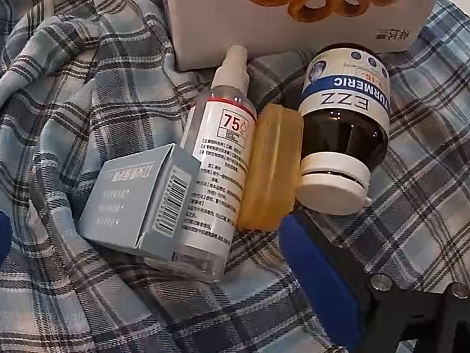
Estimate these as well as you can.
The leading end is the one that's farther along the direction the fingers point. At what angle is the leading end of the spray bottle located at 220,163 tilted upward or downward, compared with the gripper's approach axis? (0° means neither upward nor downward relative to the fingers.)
42 degrees upward
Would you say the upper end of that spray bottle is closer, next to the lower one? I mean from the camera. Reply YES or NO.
NO
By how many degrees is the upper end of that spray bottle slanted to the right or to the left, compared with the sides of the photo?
9 degrees to the right
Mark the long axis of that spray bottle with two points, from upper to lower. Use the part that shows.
234,45 and 198,279
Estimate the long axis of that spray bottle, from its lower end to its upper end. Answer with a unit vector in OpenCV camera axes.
(0.11, -0.90, 0.43)
